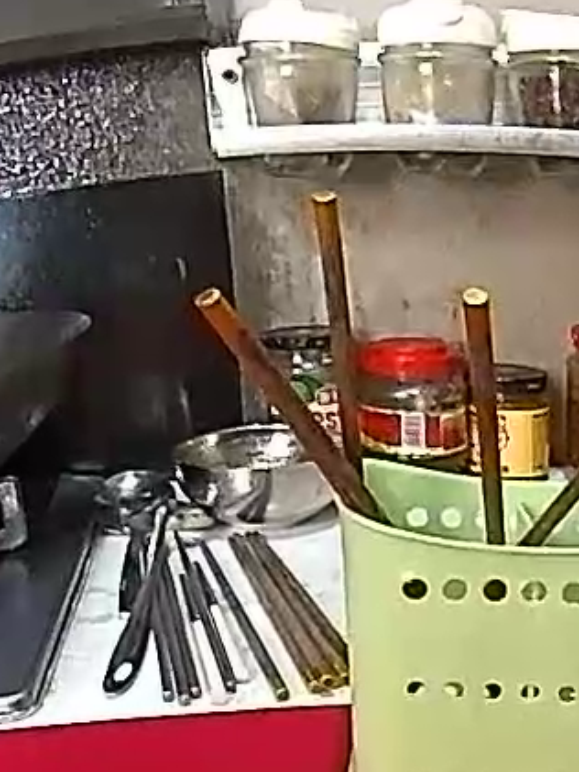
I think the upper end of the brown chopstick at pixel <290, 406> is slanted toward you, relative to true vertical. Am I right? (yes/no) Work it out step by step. Ends: upper <200, 293>; lower <376, 523>
Axis, lower to upper (right, down, forward): x=-0.47, y=-0.67, z=-0.57
Up: x=-0.06, y=-0.98, z=-0.21
Result: yes
